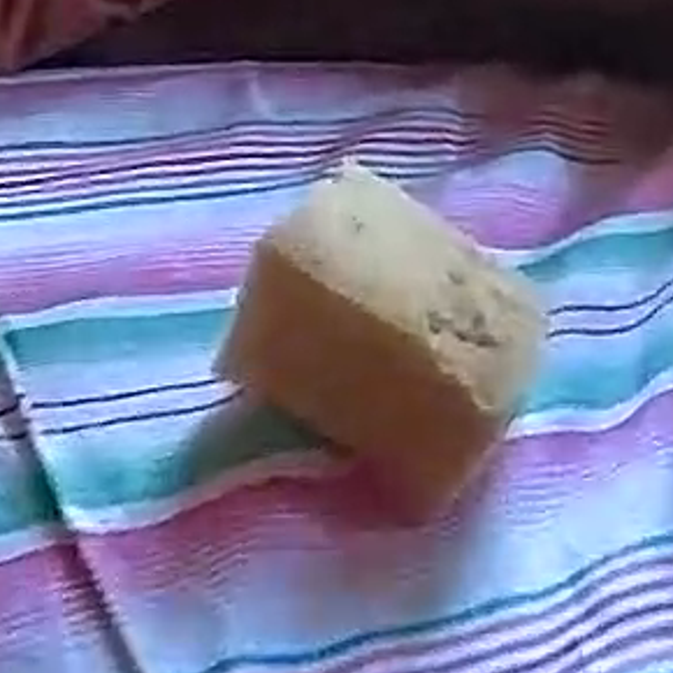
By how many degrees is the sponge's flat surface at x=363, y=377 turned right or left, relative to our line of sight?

15 deg left

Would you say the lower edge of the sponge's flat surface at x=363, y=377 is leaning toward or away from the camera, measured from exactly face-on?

away

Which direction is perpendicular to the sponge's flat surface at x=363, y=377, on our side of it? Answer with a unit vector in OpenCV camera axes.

(-0.26, 0.32, -0.91)

